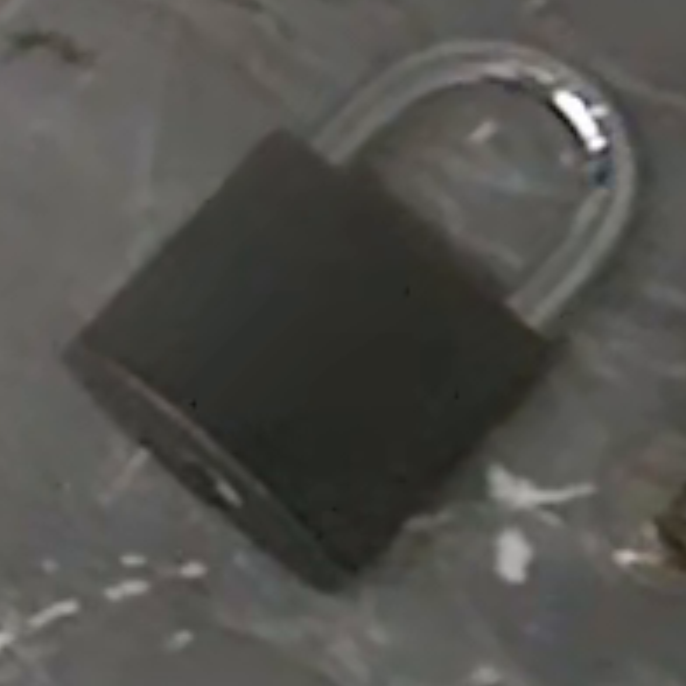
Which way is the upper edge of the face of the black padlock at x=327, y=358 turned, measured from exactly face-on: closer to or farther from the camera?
farther from the camera
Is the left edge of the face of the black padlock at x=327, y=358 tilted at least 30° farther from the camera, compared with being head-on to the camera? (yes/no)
no
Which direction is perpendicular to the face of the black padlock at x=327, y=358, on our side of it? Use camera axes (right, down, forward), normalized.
x=0.25, y=-0.26, z=-0.93
